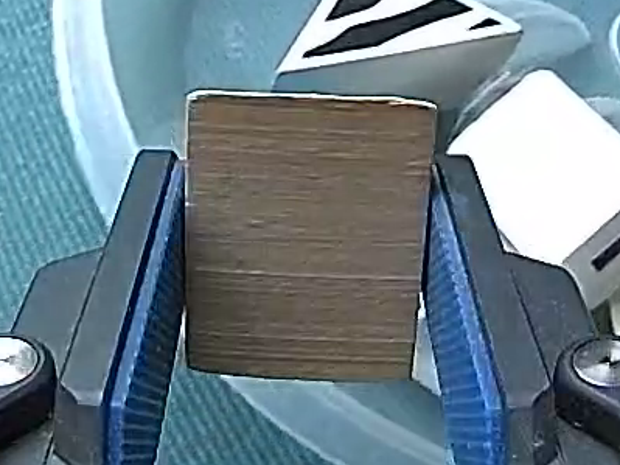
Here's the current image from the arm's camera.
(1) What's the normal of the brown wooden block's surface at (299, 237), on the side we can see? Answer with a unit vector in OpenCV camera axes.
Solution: x=0.00, y=0.42, z=-0.91
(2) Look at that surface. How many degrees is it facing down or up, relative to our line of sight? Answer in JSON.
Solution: {"direction": "down", "degrees": 25}
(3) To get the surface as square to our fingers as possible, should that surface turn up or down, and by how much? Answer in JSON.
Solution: {"turn": "down", "degrees": 9}
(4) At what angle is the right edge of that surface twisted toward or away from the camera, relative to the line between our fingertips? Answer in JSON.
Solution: {"direction": "toward", "degrees": 1}
